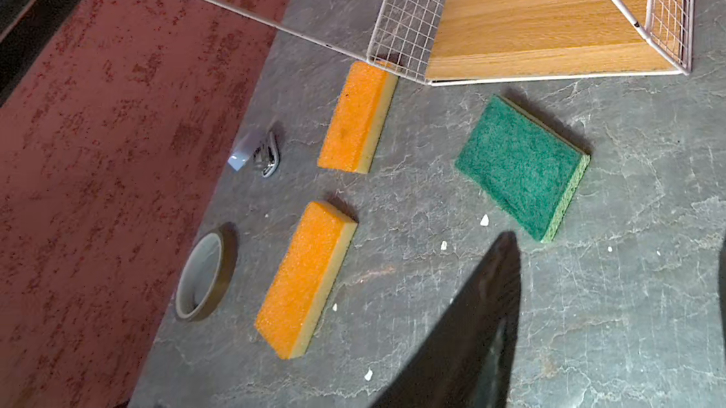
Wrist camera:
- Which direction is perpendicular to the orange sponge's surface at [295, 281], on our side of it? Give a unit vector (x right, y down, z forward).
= x=-0.78, y=-0.14, z=-0.61
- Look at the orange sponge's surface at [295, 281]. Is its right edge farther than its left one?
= no
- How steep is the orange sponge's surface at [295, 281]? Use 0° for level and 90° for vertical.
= 3°
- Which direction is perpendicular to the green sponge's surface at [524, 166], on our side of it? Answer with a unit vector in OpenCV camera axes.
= x=-0.82, y=-0.15, z=-0.56
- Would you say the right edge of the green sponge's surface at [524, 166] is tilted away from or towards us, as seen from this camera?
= towards
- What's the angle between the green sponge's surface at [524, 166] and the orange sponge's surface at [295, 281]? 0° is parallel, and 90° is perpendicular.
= 4°
